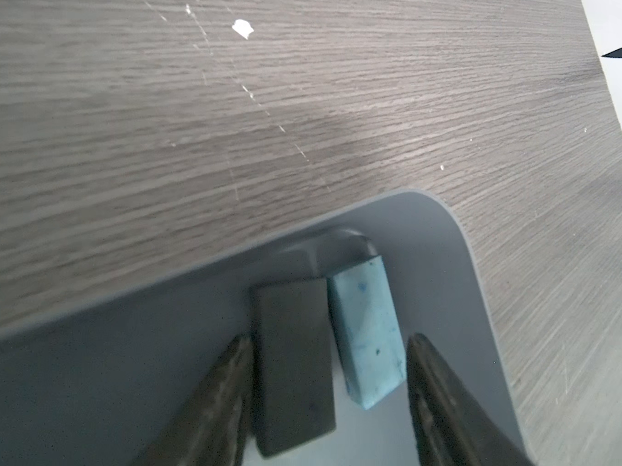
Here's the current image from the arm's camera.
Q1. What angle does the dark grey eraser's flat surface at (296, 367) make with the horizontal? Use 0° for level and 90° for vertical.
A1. 3°

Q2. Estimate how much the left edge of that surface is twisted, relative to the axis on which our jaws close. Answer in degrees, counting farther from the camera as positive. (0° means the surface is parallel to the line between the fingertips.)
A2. -28

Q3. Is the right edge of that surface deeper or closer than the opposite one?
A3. Deeper

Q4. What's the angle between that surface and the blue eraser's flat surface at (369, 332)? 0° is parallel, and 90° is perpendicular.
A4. 2°

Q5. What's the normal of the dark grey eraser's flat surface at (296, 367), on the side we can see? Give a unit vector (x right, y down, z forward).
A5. x=0.43, y=-0.06, z=-0.90

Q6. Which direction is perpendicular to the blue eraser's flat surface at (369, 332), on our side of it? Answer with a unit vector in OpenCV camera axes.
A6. x=0.45, y=-0.03, z=-0.89

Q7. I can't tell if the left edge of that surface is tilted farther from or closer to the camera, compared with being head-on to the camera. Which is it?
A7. Closer to the camera

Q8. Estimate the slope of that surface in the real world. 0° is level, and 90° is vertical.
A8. 3°

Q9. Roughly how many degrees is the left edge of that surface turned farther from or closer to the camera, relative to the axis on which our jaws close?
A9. Closer to the camera by 29°

